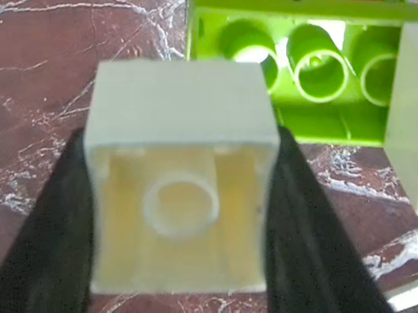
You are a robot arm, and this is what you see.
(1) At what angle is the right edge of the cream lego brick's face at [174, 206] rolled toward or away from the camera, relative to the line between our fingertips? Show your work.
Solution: Normal (right, down, forward): [0.07, 0.61, -0.79]
Line between the fingertips: [1.00, -0.02, 0.05]
Result: 1° away
